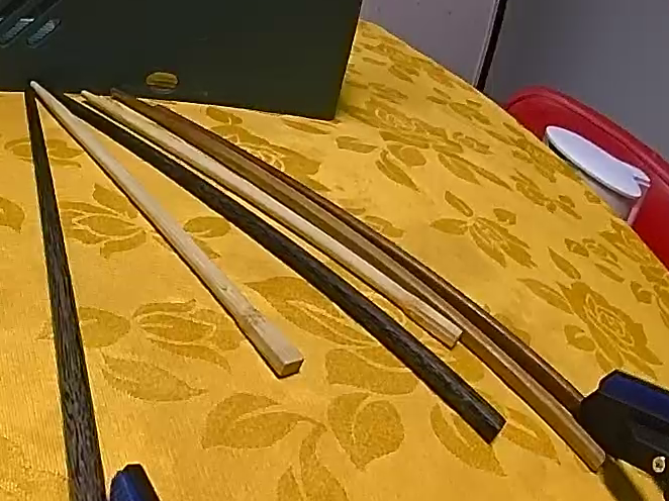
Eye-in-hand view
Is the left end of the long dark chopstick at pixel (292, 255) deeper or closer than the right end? Deeper
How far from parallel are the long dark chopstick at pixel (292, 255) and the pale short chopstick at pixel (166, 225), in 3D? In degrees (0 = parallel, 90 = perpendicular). 11 deg
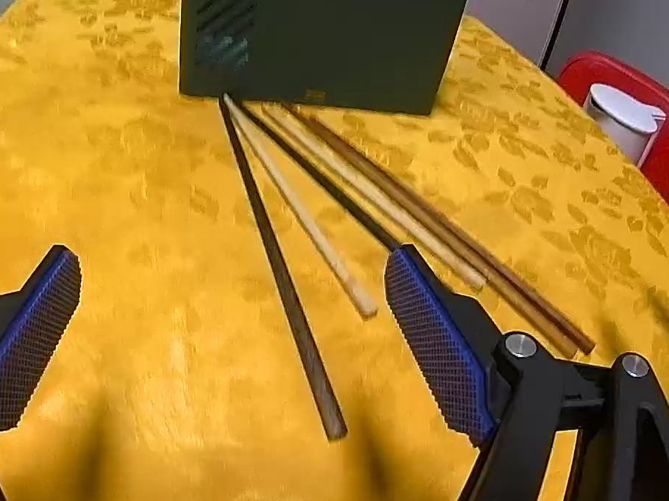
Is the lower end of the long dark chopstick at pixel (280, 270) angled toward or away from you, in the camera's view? Toward
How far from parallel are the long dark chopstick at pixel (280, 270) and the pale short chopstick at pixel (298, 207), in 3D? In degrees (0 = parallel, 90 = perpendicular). 9 deg
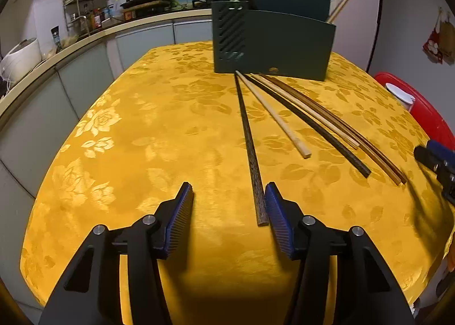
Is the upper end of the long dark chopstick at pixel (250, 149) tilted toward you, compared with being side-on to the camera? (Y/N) N
